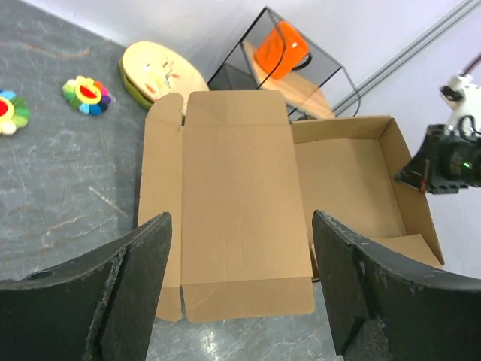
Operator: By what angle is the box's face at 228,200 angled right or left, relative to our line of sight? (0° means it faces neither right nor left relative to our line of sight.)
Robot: Right by 4 degrees.
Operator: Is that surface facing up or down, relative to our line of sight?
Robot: Up.
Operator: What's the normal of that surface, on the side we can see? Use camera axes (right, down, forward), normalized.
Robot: (0.11, -0.41, -0.91)
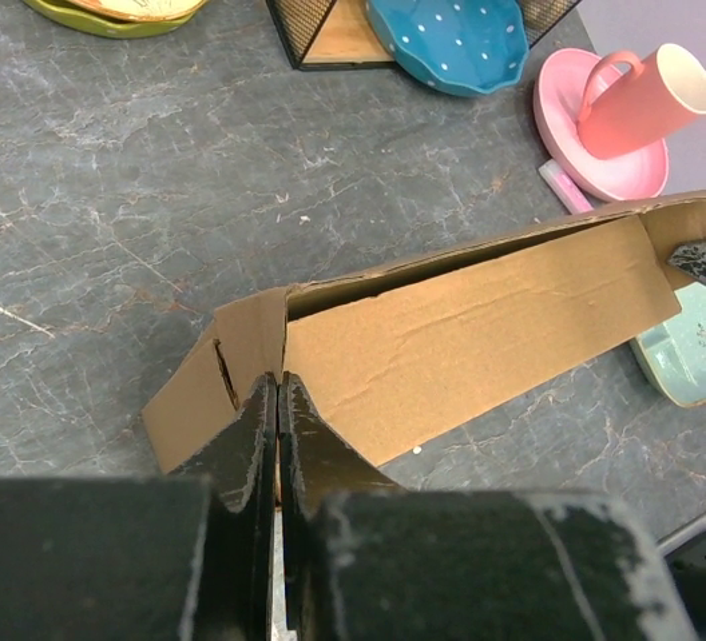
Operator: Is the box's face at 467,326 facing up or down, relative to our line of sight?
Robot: Up.
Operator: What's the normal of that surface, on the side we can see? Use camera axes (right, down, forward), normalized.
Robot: (0.50, -0.21, -0.84)
